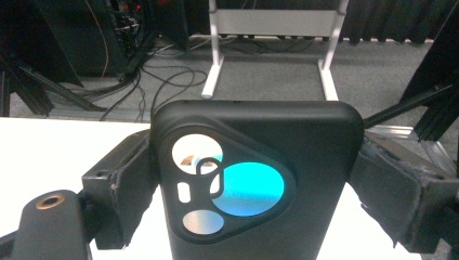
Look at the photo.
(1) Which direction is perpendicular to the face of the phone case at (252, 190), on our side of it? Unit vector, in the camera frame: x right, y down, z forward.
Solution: [0.02, 0.38, -0.92]
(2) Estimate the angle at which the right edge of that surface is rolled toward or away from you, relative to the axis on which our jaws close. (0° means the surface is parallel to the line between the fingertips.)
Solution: 1° away
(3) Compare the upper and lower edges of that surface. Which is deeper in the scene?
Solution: lower
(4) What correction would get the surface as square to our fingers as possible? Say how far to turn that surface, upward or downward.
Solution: turn it 5° up
